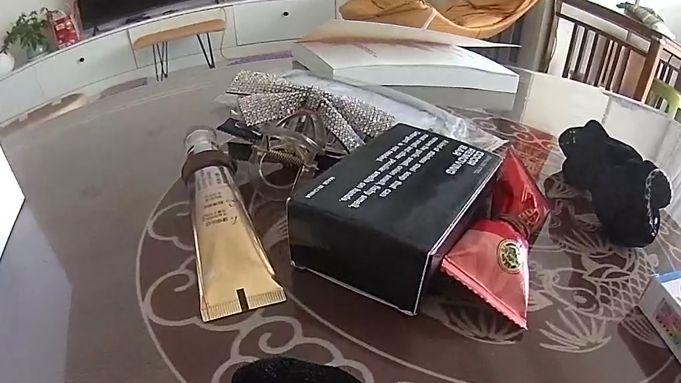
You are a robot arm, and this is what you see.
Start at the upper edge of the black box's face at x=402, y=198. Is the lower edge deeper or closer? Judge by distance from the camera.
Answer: closer
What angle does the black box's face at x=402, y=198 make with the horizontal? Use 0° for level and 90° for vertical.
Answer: 0 degrees
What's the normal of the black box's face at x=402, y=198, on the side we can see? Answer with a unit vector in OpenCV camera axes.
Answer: (0.03, -0.85, -0.52)
